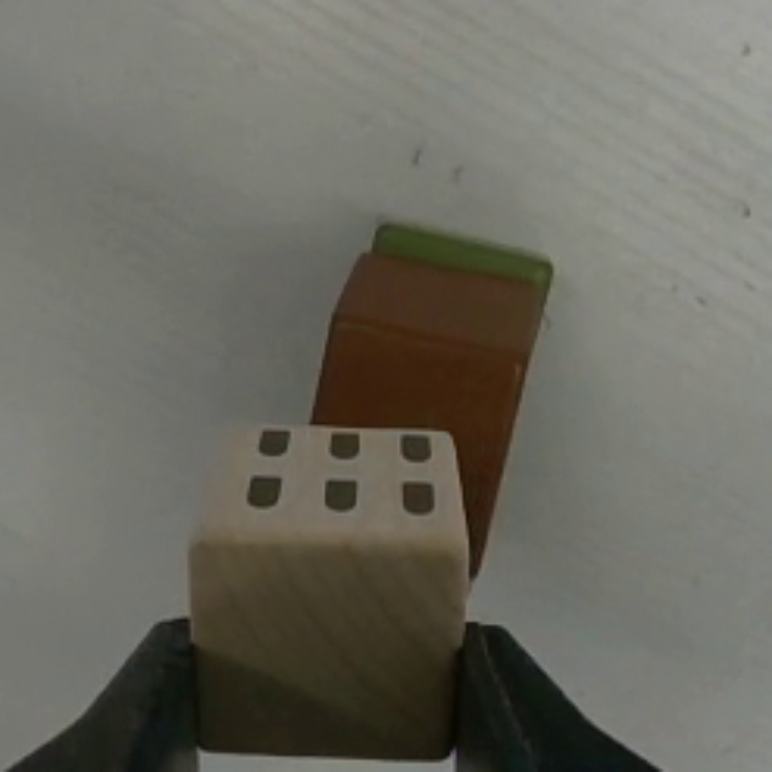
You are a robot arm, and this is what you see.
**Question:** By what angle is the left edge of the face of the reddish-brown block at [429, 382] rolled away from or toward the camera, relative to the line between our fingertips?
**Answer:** 7° away

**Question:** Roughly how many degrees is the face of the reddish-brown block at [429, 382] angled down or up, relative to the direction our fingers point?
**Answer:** 34° up

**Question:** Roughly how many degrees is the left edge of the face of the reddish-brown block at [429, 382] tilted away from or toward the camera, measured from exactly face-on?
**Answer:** 3° away

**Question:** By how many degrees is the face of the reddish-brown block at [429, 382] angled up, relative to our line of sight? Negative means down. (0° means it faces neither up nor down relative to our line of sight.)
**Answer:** -12

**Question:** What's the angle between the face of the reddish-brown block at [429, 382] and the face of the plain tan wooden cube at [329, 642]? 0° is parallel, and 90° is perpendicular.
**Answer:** 7°

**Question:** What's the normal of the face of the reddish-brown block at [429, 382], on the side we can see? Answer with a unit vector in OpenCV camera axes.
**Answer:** x=-0.09, y=0.21, z=-0.97

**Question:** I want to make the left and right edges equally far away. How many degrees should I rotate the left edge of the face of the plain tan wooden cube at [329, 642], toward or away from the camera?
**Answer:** turn it 2° toward the camera

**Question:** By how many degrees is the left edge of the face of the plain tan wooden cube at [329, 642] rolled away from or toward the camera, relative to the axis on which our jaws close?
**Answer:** 1° away

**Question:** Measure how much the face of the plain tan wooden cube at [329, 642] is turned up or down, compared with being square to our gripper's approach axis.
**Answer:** 29° up

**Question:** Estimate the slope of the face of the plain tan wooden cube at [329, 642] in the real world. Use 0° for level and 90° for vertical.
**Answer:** 12°

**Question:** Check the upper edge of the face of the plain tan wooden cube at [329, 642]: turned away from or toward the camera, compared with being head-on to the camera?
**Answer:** toward

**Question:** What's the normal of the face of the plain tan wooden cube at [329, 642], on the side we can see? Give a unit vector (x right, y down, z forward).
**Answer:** x=0.01, y=0.29, z=-0.96

